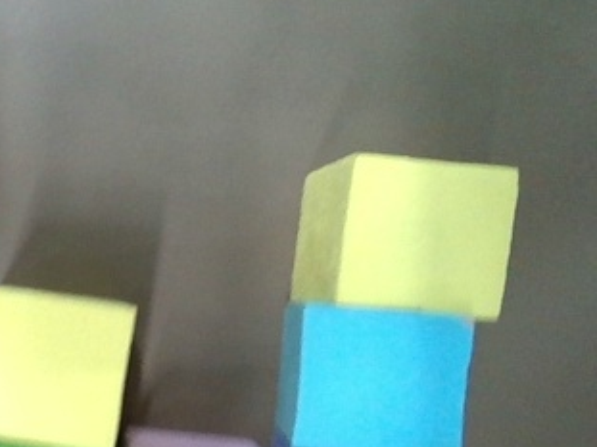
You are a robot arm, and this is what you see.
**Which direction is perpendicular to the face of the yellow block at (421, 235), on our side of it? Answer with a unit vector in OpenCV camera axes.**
(0.30, -0.07, -0.95)

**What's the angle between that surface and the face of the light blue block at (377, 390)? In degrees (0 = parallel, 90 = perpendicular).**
9°.

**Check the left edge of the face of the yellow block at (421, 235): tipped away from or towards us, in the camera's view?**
Towards us.

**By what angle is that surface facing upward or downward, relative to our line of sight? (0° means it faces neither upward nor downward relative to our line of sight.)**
Upward by 3°.

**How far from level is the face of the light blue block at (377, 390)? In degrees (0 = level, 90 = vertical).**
9°.

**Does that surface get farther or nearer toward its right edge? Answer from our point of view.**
Farther.

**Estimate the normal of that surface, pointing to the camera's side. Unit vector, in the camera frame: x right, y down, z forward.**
(0.15, -0.11, -0.98)

